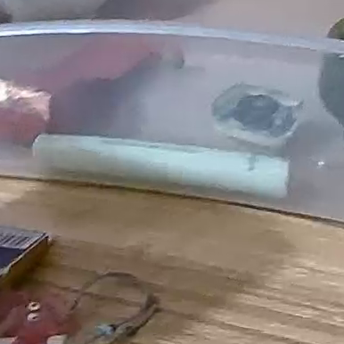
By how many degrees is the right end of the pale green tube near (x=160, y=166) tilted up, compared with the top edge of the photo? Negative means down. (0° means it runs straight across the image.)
-6

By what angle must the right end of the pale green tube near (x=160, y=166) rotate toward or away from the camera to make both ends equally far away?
Turn it away from the camera by 19°

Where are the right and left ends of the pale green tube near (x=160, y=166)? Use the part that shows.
(x=288, y=182) and (x=31, y=156)

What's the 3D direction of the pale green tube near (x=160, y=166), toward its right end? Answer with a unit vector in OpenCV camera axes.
x=0.95, y=0.10, z=-0.28

